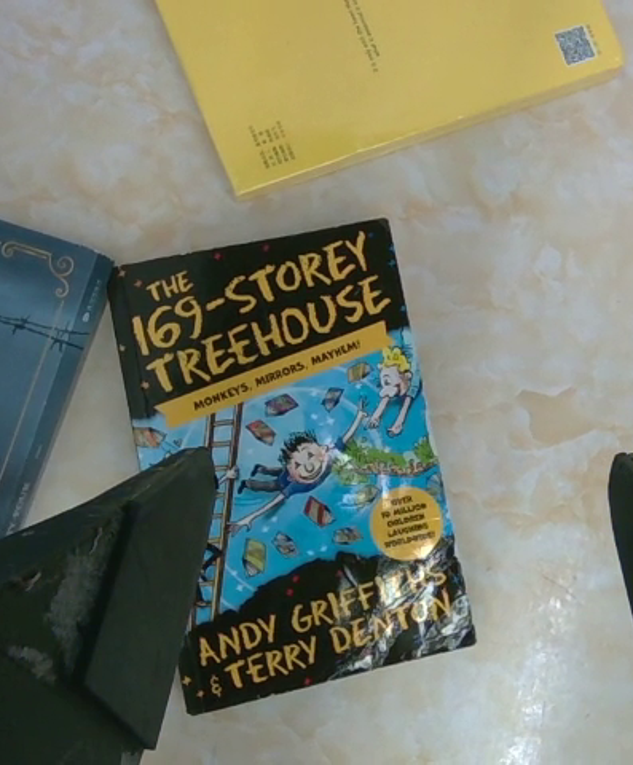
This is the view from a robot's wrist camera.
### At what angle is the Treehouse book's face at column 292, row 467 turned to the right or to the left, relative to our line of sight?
2 deg left

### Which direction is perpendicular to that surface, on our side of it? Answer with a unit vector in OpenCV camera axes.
x=-0.01, y=-0.08, z=-1.00

